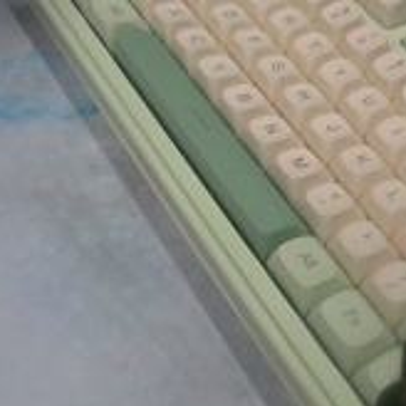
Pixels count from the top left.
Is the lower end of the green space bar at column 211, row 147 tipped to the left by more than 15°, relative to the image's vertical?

no

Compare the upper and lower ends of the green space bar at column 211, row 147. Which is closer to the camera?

the lower end

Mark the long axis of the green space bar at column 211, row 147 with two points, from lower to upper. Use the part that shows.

column 284, row 248 and column 124, row 27

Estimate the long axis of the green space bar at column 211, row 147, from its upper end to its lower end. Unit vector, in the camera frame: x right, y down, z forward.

(0.39, 0.64, -0.66)

